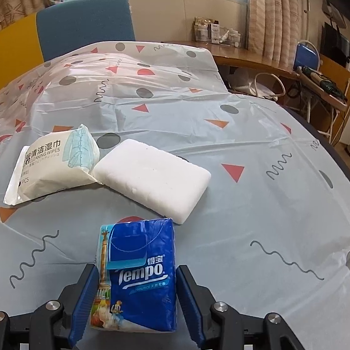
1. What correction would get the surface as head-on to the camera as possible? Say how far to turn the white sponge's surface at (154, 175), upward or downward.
turn it down by 41°
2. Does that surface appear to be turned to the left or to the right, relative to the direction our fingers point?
left
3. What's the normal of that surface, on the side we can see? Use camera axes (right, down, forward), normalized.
(0.06, -0.66, -0.75)
